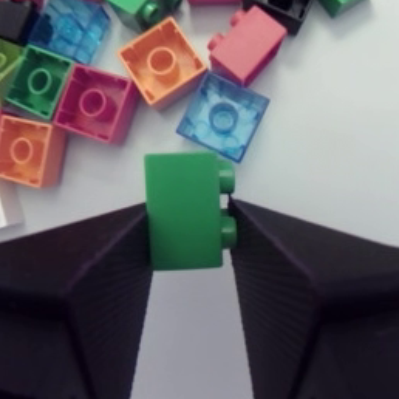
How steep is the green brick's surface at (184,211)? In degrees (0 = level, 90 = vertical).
8°.

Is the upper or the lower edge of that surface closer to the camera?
Upper.

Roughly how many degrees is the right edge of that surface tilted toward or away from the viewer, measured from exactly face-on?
0°.

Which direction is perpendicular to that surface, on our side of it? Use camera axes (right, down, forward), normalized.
x=0.04, y=0.15, z=-0.99

